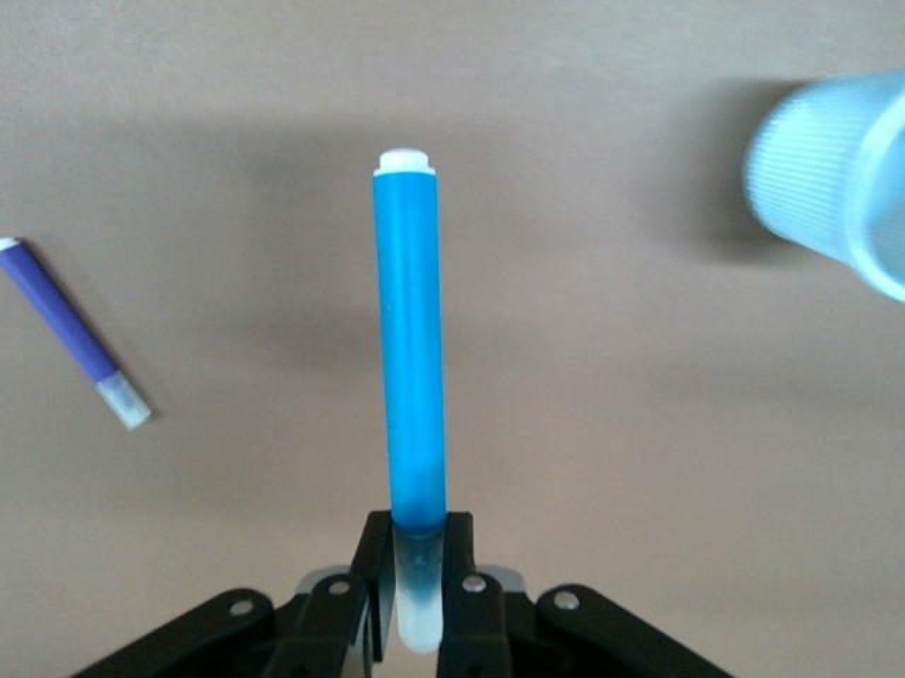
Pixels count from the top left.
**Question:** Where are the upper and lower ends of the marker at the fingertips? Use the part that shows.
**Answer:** column 405, row 148 and column 425, row 651

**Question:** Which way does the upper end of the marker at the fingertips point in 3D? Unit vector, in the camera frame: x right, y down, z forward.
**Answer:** [-0.02, -0.97, -0.23]

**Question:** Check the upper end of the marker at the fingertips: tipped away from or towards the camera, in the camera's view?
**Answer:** Towards

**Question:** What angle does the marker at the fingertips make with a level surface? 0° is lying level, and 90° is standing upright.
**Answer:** 10°

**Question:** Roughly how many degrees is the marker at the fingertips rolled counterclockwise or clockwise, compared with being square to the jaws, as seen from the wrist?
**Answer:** 0°

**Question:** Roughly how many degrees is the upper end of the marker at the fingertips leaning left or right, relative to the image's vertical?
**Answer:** 2° left

